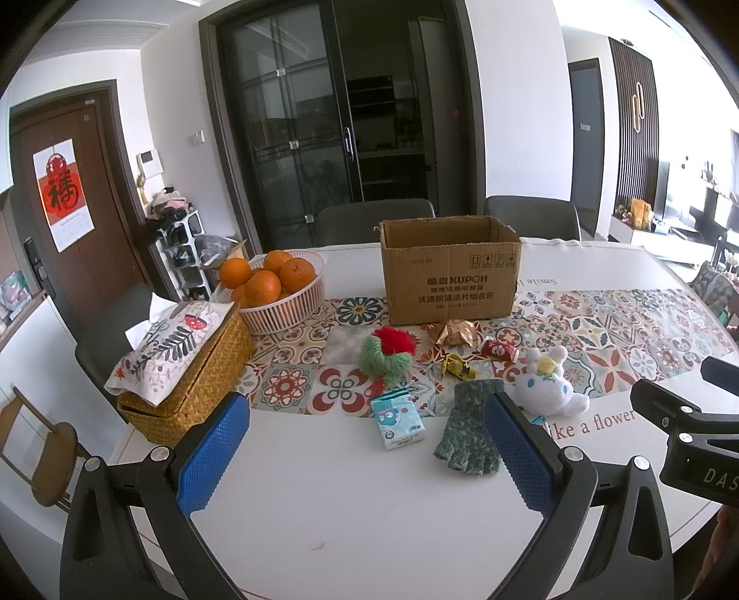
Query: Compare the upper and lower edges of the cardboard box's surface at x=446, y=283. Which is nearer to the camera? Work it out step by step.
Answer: Normal (right, down, forward): [-0.04, 0.56, -0.83]
Result: upper
